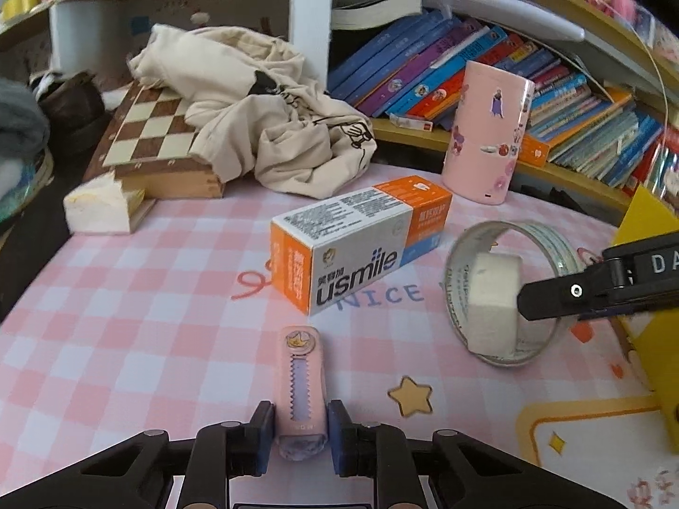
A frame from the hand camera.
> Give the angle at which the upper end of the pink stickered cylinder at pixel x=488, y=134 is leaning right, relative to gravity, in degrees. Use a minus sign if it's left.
-1
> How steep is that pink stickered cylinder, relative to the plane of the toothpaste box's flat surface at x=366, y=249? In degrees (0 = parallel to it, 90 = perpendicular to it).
0°
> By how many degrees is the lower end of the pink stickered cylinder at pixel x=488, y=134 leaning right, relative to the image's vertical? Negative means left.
-13
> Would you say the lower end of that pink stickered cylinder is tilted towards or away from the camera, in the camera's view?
away
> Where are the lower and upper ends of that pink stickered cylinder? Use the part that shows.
x=471, y=199 and x=501, y=69
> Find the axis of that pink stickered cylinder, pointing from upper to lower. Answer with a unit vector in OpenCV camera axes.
x=-0.09, y=0.82, z=0.56
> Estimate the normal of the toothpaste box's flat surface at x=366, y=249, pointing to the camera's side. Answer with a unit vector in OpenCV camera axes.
x=0.68, y=0.47, z=-0.57
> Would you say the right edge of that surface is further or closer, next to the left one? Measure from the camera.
further
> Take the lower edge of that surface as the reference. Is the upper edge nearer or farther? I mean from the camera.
nearer
